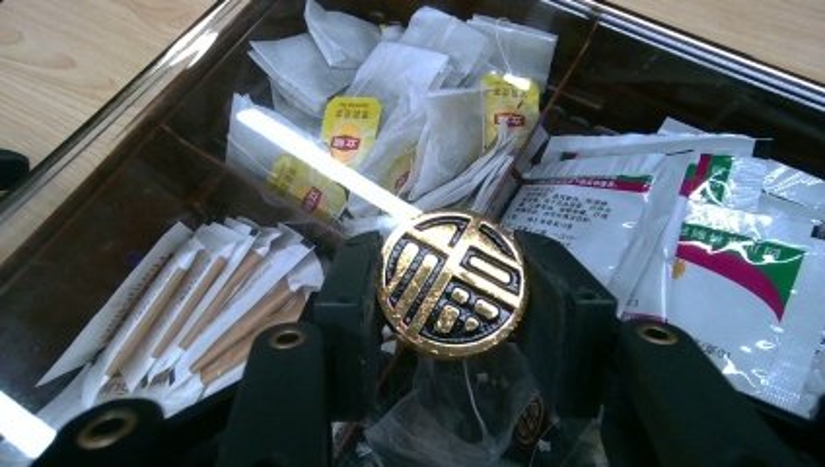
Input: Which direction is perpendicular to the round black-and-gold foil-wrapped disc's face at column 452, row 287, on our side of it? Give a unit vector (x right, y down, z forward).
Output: [-0.05, -0.35, -0.93]
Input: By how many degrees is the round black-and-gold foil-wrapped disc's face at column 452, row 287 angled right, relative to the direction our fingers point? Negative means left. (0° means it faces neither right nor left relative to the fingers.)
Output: -4
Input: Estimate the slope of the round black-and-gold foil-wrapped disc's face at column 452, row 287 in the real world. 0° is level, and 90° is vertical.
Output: 4°
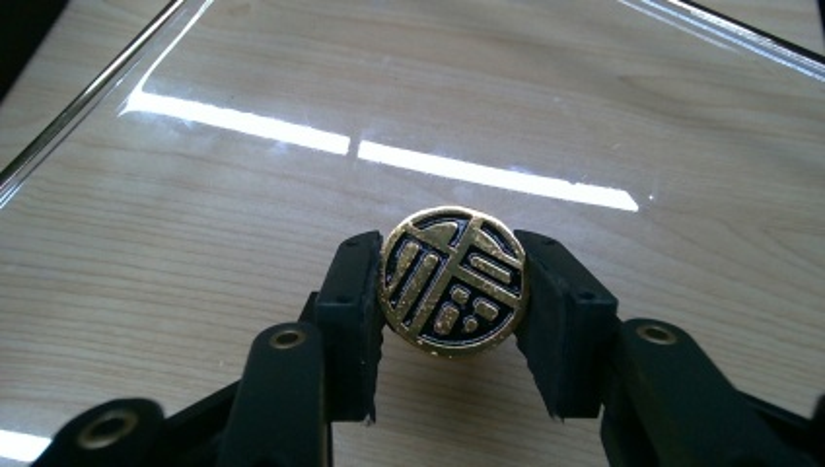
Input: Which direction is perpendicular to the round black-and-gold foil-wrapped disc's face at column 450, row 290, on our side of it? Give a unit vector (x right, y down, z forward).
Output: [-0.05, -0.23, -0.97]
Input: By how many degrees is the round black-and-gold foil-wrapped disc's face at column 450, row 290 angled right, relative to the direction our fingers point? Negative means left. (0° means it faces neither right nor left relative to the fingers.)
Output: -4
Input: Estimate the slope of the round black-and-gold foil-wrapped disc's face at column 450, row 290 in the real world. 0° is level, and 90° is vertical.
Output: 7°
